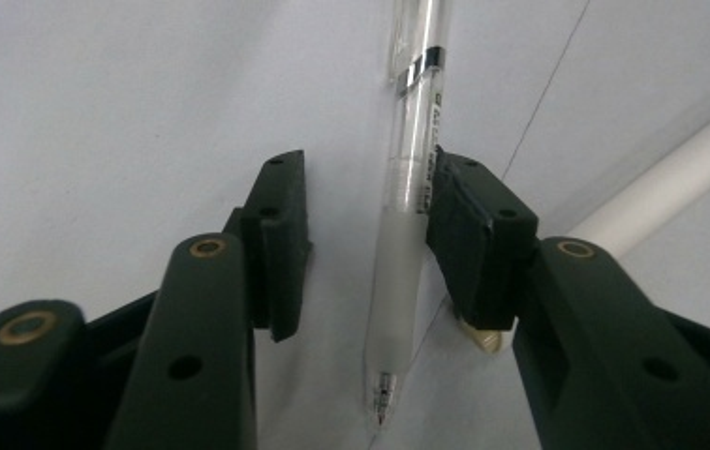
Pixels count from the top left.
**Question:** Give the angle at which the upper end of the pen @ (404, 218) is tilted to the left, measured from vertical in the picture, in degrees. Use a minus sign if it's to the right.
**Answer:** -6

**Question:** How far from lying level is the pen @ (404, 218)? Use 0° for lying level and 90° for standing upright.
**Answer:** 2°

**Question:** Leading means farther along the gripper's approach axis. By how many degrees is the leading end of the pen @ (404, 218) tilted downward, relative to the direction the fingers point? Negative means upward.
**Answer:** -66

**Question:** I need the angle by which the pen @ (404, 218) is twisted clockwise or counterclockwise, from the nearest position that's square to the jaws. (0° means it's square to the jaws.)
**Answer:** 8° clockwise

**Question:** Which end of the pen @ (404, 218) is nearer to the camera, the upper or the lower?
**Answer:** the lower end

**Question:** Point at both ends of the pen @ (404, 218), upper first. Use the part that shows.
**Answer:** (428, 0) and (380, 428)

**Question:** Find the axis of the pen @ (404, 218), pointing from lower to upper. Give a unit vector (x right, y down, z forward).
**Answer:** [0.12, -0.99, 0.11]

